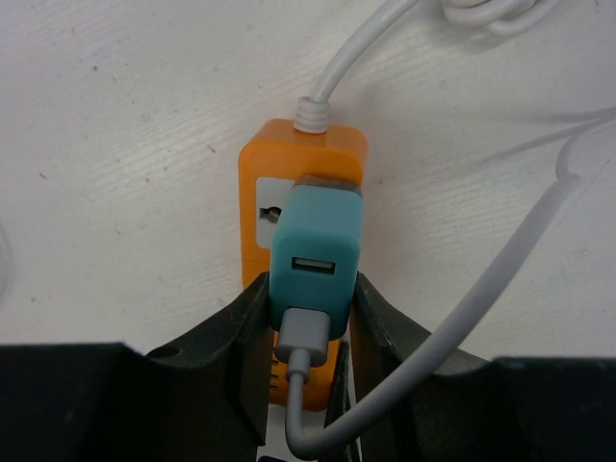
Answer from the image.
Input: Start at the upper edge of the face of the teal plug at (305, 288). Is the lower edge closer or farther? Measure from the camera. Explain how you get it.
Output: Normal (right, down, forward): x=-0.09, y=0.41, z=-0.91
Result: Farther.
